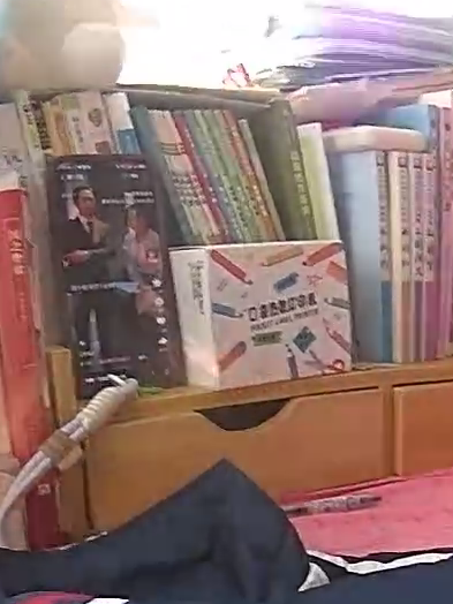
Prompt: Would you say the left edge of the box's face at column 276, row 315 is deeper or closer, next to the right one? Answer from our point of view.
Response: closer

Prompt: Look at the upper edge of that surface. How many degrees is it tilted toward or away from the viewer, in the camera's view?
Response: toward the viewer by 2 deg

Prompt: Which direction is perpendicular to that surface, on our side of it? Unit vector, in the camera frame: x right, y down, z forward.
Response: [0.52, 0.00, -0.85]

